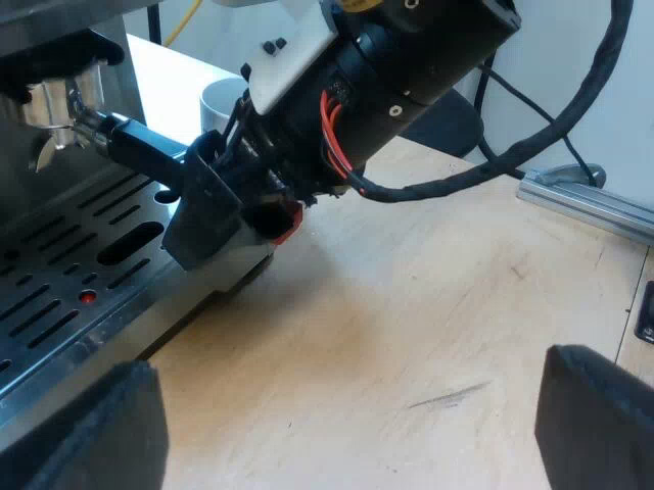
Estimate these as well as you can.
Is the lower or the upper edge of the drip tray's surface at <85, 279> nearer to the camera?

The lower edge.

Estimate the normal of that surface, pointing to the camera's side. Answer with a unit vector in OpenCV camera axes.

[0.10, -0.76, -0.64]

